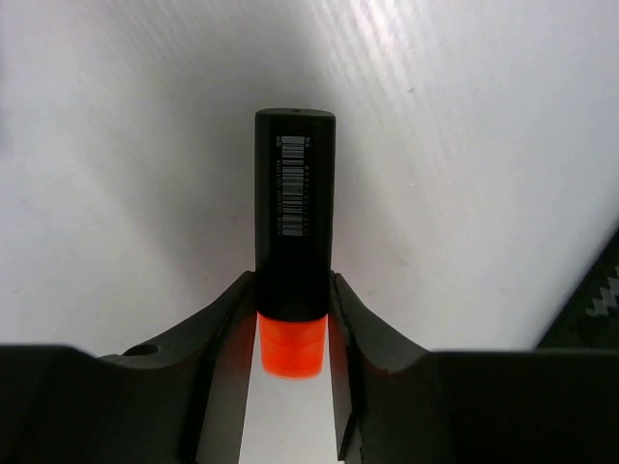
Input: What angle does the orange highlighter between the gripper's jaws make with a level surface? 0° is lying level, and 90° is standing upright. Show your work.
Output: Ends: upper x=291, y=109; lower x=293, y=379
Axis, lower to upper (right, down, forward): [0.01, -0.95, -0.30]
Up: [0.05, 0.49, -0.87]
Result: 12 degrees.
